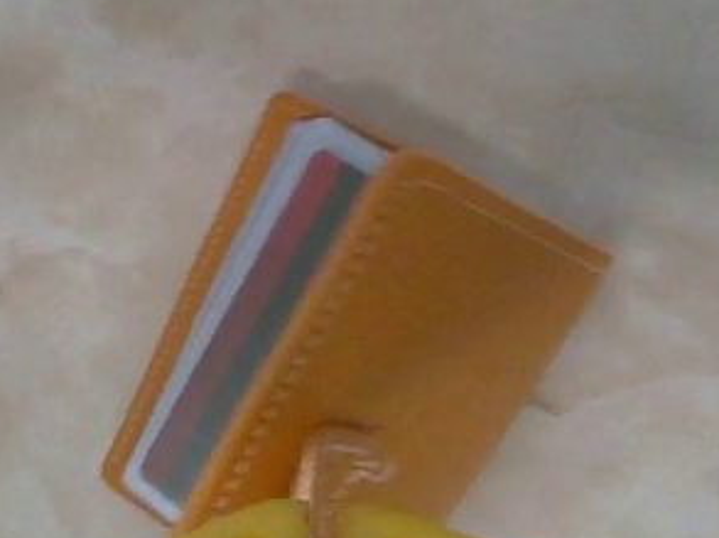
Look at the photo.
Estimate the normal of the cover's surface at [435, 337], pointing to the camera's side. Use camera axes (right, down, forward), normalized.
x=0.49, y=0.38, z=-0.78
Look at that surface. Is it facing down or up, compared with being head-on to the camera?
down
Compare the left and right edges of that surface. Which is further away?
the right edge
